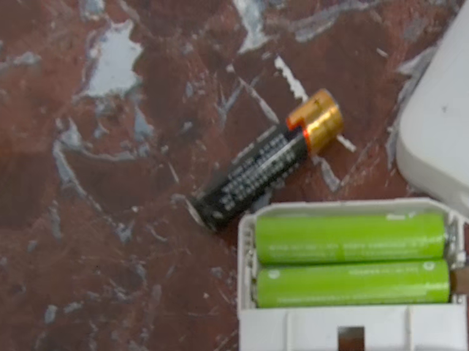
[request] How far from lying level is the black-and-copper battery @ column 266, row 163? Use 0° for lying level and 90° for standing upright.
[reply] 2 degrees
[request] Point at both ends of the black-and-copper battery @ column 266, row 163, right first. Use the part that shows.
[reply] column 336, row 101 and column 198, row 223
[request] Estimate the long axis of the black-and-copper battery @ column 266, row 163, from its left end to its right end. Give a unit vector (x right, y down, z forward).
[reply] x=0.77, y=-0.63, z=0.04
